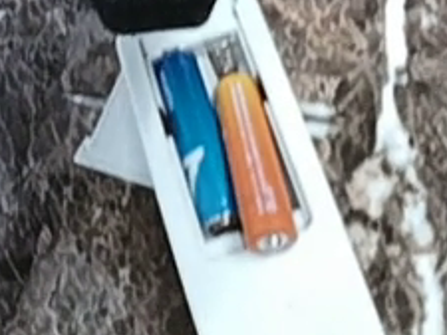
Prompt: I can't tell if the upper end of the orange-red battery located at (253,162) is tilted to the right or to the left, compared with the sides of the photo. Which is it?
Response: left

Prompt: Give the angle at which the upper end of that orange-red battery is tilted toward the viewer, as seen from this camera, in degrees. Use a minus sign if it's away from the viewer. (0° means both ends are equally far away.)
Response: -29

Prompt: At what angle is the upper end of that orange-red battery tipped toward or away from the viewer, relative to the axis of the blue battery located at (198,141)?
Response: 4 degrees away

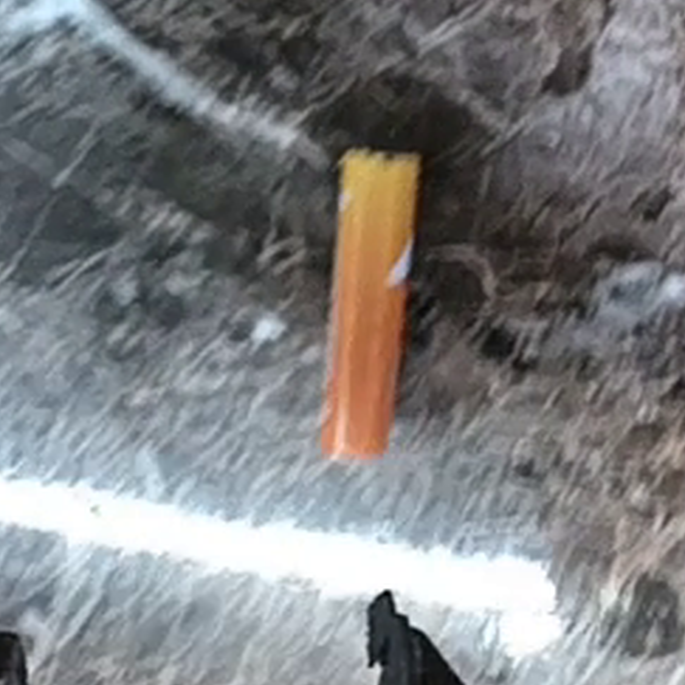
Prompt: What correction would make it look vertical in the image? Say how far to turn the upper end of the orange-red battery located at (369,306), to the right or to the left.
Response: turn it 6 degrees left

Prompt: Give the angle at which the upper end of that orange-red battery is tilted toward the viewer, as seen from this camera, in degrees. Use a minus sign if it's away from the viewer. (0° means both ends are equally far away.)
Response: 18

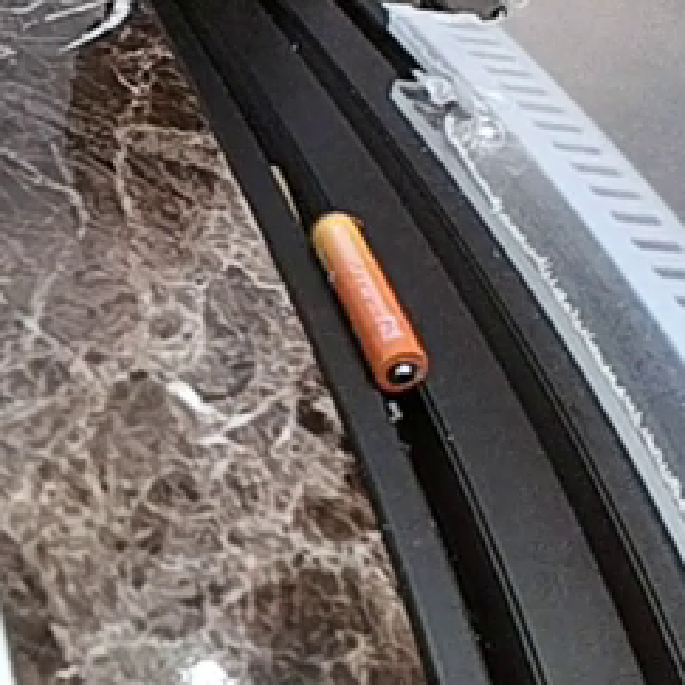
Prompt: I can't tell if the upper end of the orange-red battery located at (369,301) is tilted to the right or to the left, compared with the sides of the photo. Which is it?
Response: left

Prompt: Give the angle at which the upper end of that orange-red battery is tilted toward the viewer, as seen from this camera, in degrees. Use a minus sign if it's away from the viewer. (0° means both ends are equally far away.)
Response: -45

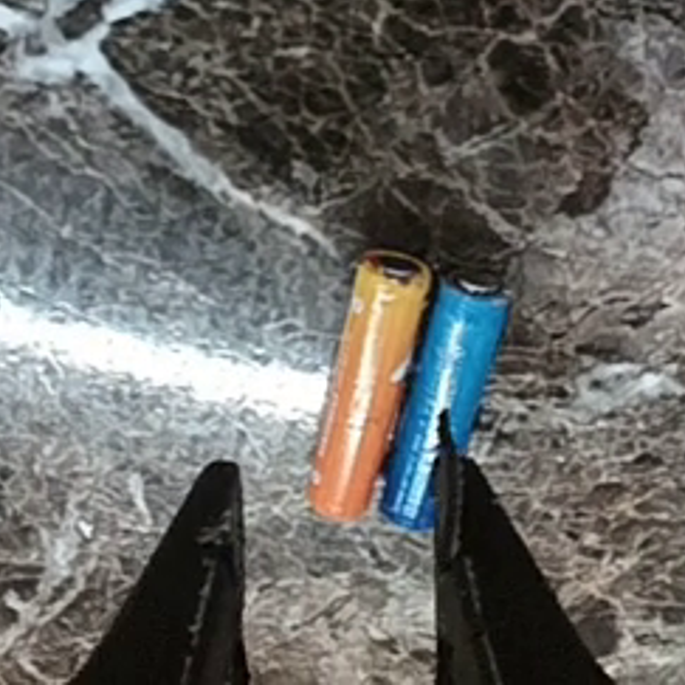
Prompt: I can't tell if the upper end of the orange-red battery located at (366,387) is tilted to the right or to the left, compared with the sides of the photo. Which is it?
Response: right

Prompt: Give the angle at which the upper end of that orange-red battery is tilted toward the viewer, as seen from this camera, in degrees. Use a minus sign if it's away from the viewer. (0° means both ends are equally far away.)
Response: 32

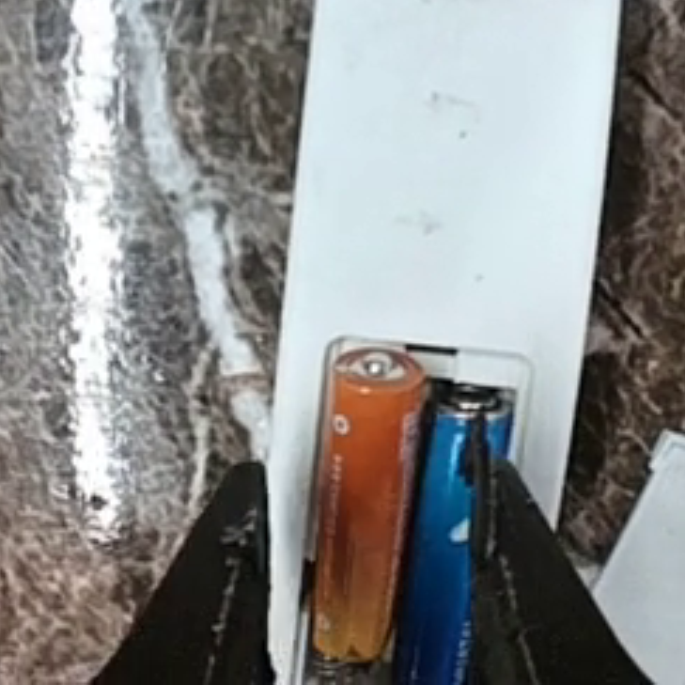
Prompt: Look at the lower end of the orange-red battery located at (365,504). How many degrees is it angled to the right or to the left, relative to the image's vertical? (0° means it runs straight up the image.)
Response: 6 degrees left

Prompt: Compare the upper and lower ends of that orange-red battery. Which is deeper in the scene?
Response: lower

